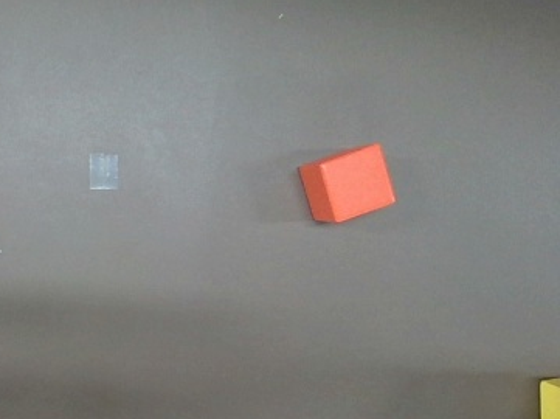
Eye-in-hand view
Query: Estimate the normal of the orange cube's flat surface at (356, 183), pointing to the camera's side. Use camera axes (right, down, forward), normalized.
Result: [0.30, -0.01, -0.95]
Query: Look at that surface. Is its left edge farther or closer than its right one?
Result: Closer.
